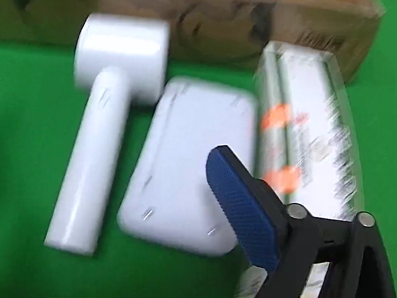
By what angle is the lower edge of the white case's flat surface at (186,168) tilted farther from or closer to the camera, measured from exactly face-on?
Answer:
25 degrees closer.
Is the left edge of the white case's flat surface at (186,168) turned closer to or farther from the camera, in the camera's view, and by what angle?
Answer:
10 degrees closer.
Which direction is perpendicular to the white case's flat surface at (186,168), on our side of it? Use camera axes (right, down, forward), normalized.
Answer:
(0.18, -0.48, -0.86)
